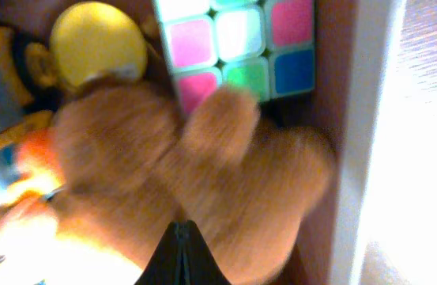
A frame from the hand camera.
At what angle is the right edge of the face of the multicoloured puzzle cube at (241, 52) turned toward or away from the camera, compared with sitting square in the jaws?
Away by 1 deg
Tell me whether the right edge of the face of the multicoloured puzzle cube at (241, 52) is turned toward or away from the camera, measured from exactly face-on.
Away
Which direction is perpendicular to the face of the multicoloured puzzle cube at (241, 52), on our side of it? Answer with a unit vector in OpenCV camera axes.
x=0.13, y=0.36, z=-0.92
